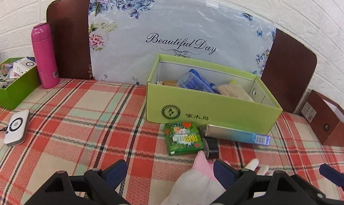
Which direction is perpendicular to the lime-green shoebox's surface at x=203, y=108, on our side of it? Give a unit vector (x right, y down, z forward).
[-0.06, 0.59, -0.81]
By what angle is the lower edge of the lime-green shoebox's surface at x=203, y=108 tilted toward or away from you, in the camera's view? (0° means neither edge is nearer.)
38° away
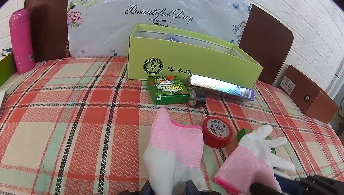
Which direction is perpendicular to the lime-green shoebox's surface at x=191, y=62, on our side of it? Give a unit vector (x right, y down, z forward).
[0.10, 0.59, -0.80]
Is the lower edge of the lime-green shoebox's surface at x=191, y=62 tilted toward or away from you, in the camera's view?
Away
